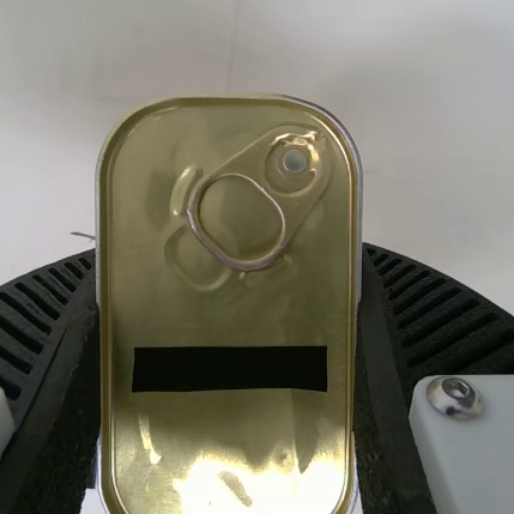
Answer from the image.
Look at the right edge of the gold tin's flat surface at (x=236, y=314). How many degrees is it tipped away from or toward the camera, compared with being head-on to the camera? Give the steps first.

Normal (right, down, forward): (-0.01, 0.07, -1.00)
Result: Toward by 3 degrees.

